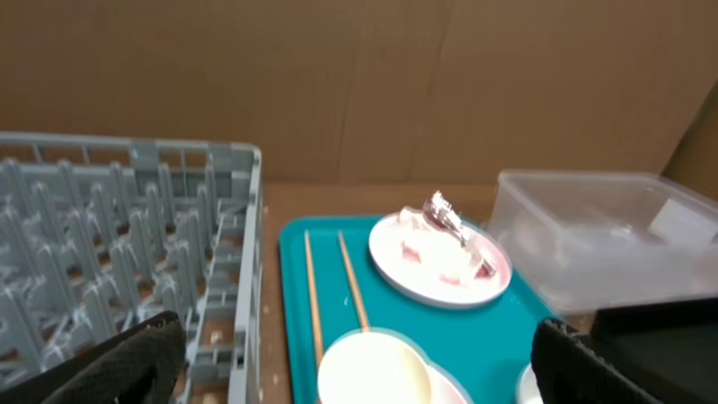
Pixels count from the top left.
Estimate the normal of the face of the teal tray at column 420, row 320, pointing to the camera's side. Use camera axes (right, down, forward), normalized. (0.14, -0.86, -0.49)
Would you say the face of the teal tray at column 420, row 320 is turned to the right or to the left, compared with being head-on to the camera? To the right.
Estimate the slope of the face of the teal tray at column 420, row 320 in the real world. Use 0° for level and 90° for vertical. 3 degrees.
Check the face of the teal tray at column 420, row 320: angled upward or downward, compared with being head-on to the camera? Upward.
